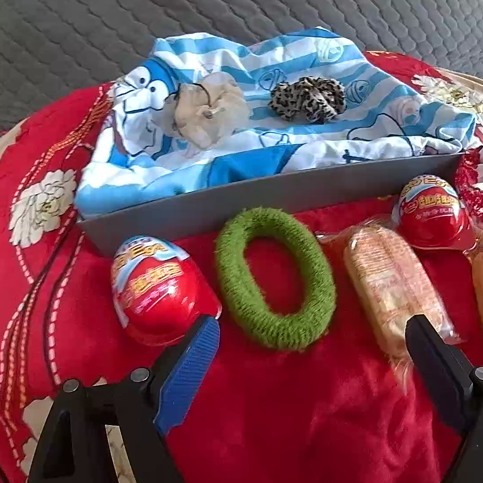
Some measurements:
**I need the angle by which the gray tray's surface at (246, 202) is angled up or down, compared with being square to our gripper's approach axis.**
Down by 41 degrees.

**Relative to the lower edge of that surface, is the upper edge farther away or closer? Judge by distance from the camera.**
Closer.

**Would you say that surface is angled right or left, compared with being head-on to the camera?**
Right.

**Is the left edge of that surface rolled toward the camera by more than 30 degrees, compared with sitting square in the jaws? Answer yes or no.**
No.

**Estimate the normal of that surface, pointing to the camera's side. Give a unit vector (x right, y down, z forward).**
x=0.18, y=0.78, z=-0.59

